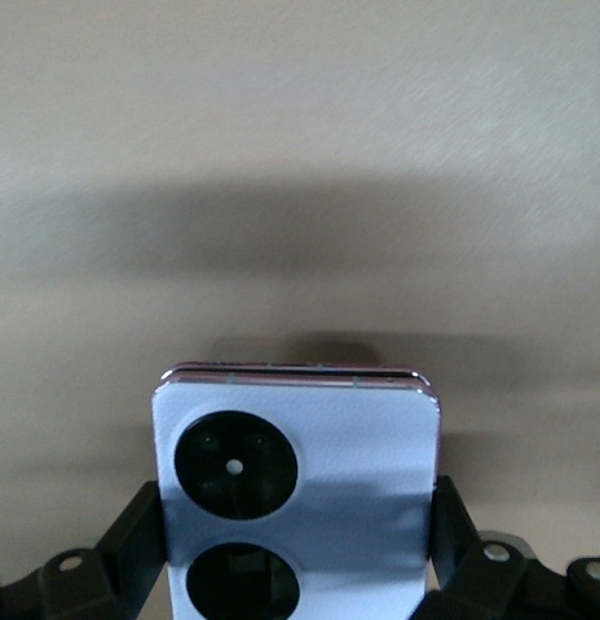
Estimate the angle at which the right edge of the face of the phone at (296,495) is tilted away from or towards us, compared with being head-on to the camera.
towards by 5°
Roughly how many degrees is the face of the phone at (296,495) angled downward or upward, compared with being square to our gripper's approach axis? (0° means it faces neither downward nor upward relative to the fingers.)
down by 8°
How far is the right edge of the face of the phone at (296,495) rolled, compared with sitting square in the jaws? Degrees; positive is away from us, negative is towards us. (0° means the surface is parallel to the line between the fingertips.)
-1
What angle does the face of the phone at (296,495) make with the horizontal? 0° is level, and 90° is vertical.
6°
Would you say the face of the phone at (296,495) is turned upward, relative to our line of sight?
nope
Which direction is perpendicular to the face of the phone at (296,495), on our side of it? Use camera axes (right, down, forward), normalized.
[-0.07, 0.25, -0.96]
